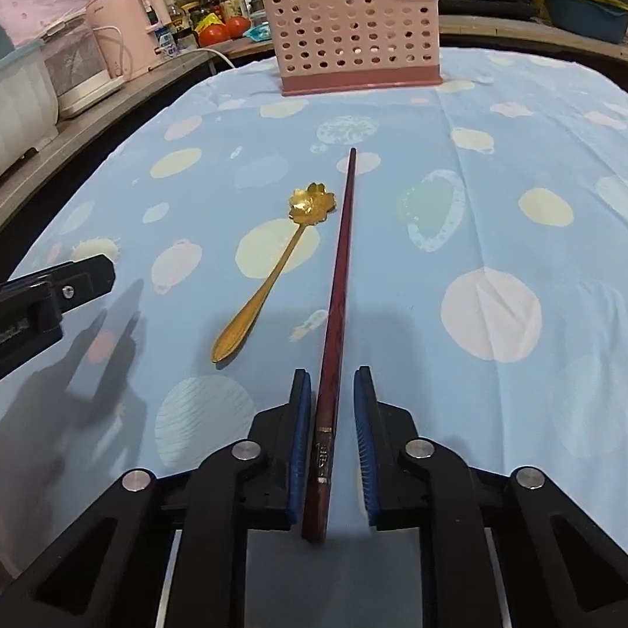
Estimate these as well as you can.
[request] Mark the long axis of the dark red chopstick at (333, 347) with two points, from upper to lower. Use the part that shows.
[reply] (353, 148) and (312, 543)
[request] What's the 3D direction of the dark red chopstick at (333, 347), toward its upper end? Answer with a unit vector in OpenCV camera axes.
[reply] [0.12, -0.79, 0.60]
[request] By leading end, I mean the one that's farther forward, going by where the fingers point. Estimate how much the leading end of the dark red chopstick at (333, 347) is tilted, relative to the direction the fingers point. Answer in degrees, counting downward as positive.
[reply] -34
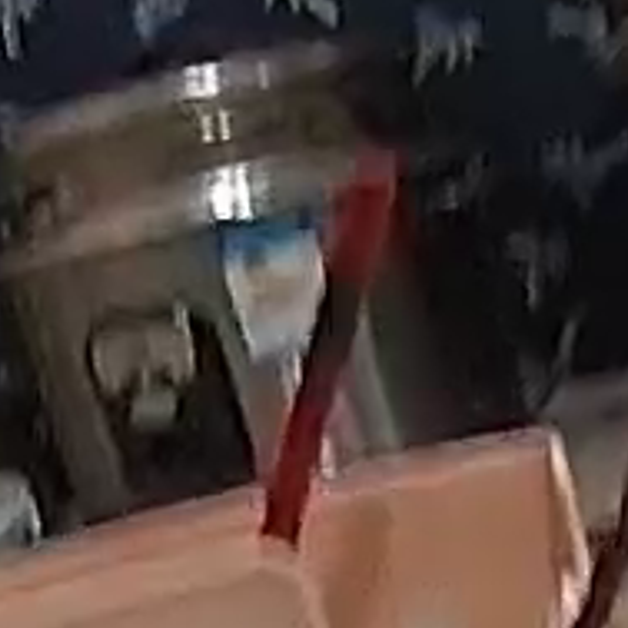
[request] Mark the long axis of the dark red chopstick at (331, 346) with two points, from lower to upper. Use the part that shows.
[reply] (278, 544) and (387, 151)
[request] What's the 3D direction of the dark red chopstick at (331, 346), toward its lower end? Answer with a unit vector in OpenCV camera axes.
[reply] [-0.22, 0.95, 0.20]
